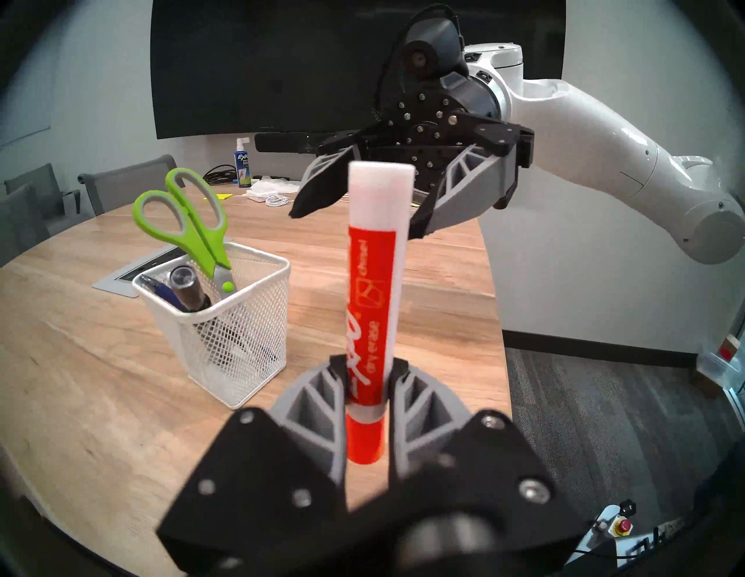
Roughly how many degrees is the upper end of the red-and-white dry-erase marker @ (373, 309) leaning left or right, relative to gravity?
0°
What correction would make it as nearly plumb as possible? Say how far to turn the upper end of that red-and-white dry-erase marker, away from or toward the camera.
turn it toward the camera by 7°
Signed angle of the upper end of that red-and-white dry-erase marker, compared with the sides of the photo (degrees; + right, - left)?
4
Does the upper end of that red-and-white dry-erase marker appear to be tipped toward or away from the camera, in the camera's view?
toward
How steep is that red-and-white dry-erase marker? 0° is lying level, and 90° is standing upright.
83°
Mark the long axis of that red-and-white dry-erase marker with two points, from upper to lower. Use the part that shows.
(383, 162) and (363, 463)
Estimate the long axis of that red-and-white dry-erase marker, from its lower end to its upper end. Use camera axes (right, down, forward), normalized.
(0.06, -0.92, -0.39)
